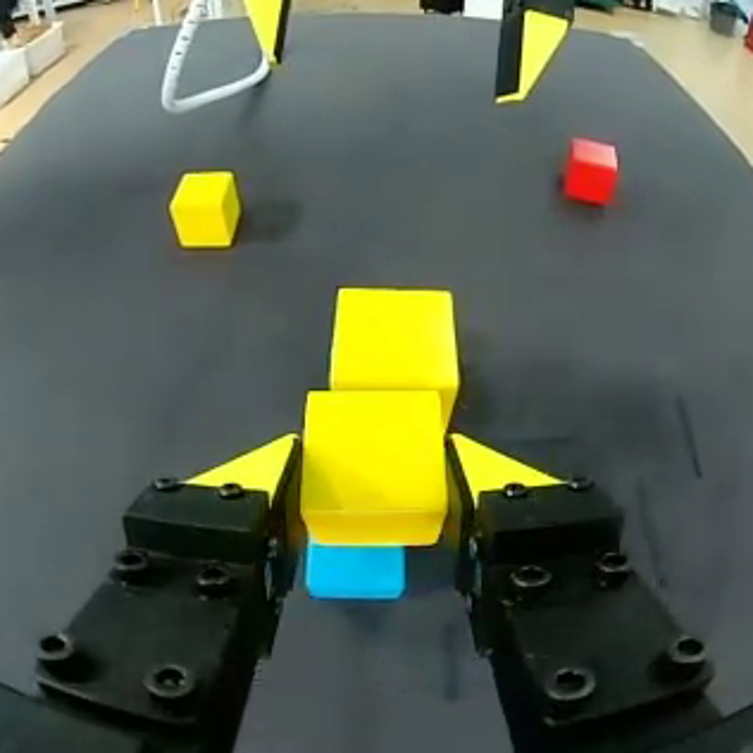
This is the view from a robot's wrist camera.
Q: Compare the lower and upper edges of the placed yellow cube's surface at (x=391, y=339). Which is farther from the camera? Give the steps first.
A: Normal (right, down, forward): [0.00, -0.51, -0.86]
Result: upper
